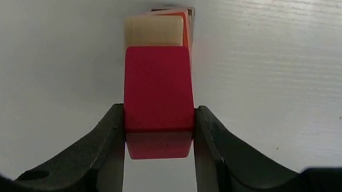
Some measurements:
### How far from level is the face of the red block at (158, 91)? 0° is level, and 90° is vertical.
42°

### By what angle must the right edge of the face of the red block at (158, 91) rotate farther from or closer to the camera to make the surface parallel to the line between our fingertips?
0°

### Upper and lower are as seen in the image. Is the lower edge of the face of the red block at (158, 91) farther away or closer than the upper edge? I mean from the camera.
closer

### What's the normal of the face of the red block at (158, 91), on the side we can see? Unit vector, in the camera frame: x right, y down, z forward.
[0.01, -0.40, -0.92]

